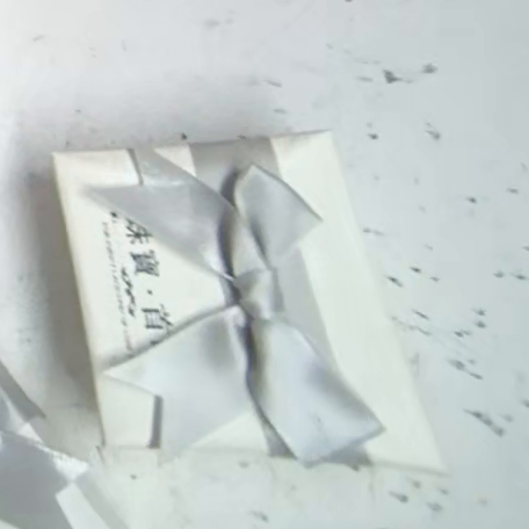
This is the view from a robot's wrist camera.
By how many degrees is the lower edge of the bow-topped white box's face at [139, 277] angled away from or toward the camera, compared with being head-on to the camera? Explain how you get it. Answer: Normal (right, down, forward): [-0.07, -0.08, -0.99]
Result: toward by 4 degrees
